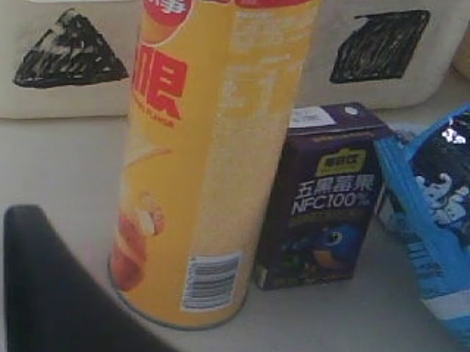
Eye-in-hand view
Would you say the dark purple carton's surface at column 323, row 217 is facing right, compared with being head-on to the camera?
yes

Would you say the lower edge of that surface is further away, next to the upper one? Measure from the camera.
yes

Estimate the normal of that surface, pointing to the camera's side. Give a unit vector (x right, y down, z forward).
x=0.41, y=0.63, z=-0.65

